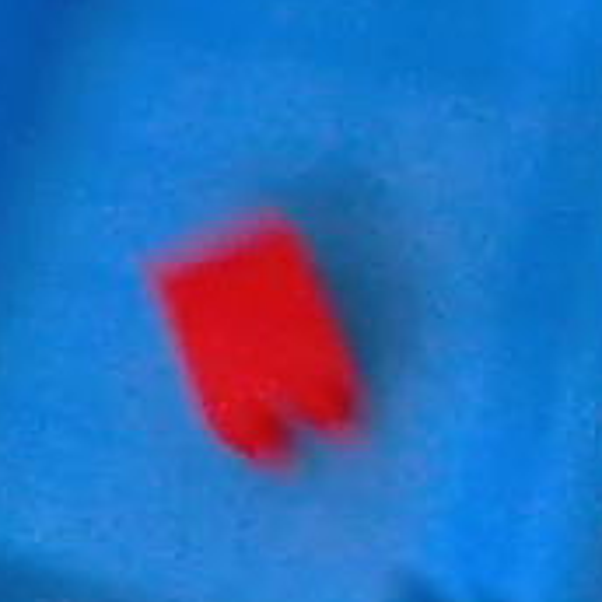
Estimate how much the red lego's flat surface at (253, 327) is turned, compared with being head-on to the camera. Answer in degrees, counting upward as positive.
16
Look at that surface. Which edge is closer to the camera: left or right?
Right
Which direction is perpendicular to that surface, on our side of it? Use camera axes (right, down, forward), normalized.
(-0.18, -0.29, -0.94)
